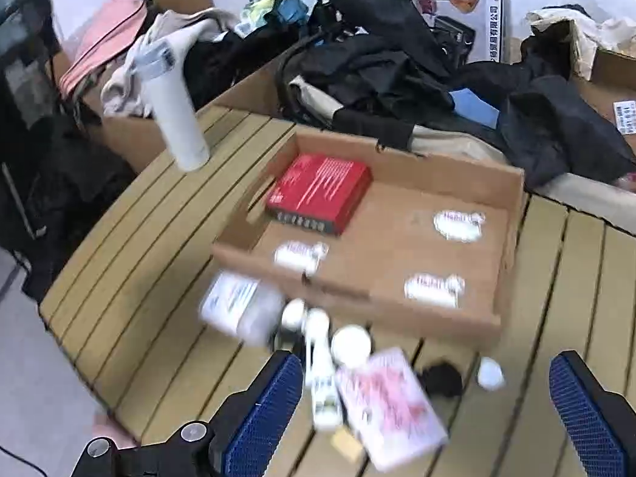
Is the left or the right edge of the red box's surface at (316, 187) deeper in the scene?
Left.
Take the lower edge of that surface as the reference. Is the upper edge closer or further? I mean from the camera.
Further.
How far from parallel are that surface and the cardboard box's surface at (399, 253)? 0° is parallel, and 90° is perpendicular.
0°.
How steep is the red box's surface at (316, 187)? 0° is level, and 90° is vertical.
0°.
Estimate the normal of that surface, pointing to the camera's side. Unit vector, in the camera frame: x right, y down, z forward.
[-0.19, -0.59, -0.78]
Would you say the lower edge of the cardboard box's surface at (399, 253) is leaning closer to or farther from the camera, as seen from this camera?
Closer.
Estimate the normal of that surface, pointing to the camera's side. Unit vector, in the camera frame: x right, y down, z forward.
[-0.19, -0.60, -0.78]
